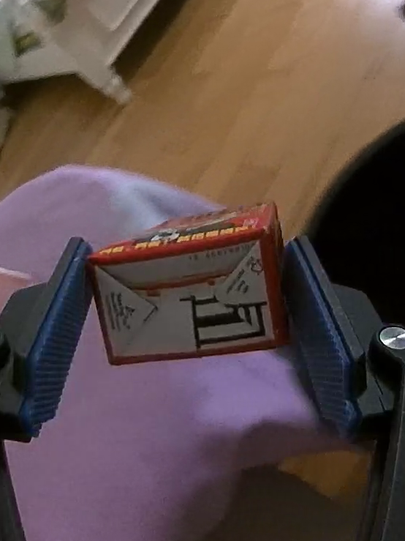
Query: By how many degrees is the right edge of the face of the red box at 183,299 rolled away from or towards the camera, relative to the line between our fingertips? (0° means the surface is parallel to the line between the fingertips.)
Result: 13° towards the camera
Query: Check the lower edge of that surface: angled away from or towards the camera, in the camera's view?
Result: away from the camera
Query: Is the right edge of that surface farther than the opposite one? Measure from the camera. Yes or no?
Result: no
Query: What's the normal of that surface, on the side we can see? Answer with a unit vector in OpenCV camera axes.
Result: (-0.19, 0.29, -0.94)
